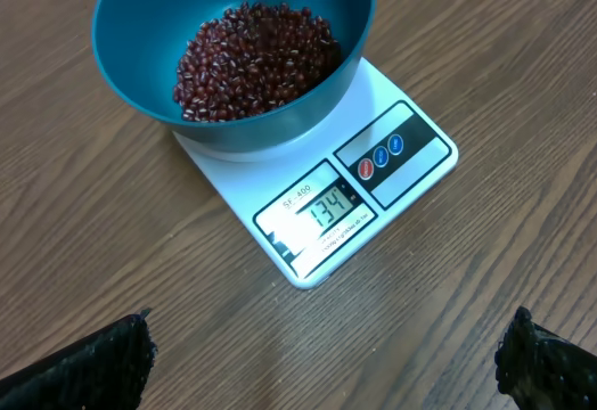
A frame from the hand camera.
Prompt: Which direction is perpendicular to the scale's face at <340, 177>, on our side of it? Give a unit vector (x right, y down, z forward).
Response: x=-0.11, y=-0.27, z=-0.96

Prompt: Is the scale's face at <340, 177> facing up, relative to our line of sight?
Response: yep

